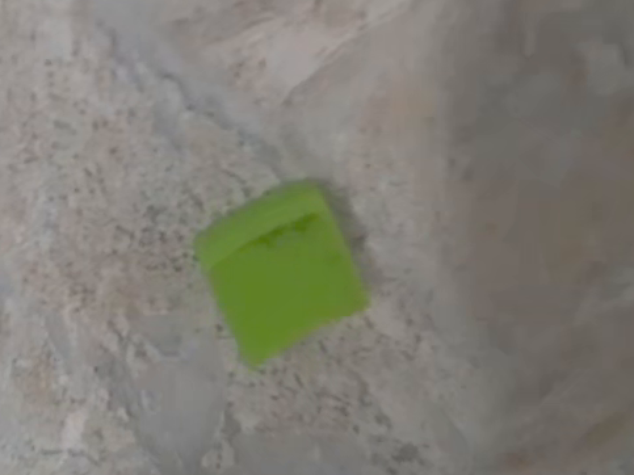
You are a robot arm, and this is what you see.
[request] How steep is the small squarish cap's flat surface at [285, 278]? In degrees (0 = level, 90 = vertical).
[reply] 4°
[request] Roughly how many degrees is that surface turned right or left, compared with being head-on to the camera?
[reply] 18° right
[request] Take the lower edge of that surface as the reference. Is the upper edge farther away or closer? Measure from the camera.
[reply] closer
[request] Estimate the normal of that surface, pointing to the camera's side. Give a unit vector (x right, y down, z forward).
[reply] [0.31, 0.34, -0.89]
